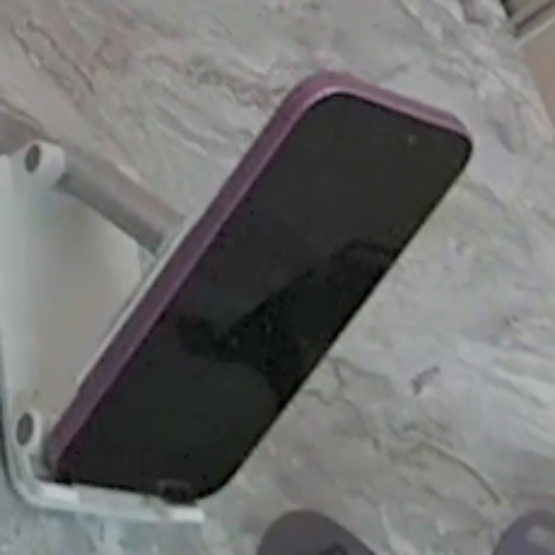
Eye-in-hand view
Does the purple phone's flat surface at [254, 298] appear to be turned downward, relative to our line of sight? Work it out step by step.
Normal (right, down, forward): [0.43, 0.70, -0.57]
Result: yes
